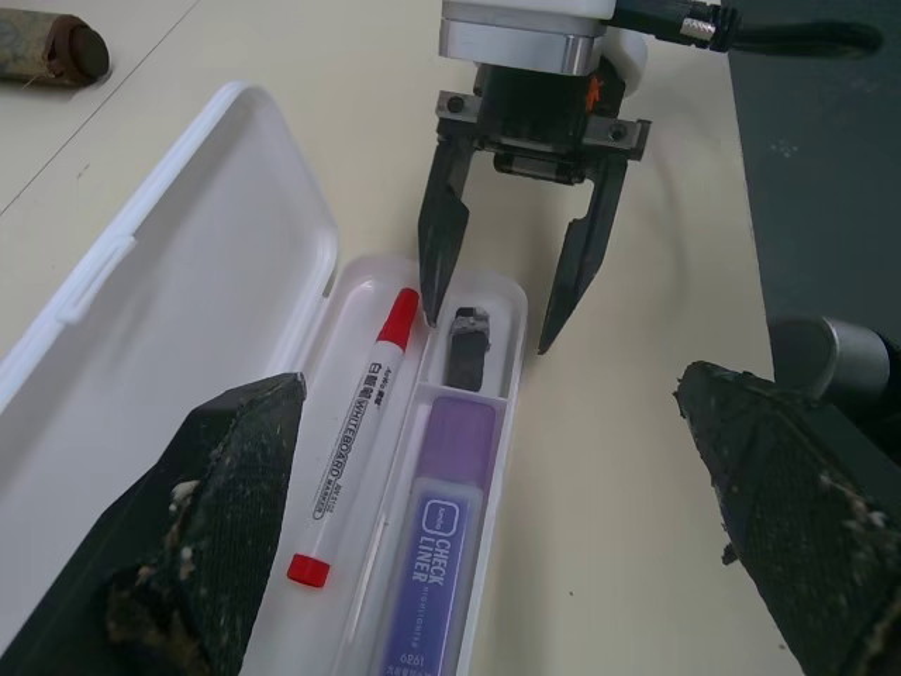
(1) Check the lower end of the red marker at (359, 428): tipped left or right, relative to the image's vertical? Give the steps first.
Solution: Ends: lower (302, 583); upper (411, 289)
Result: Left
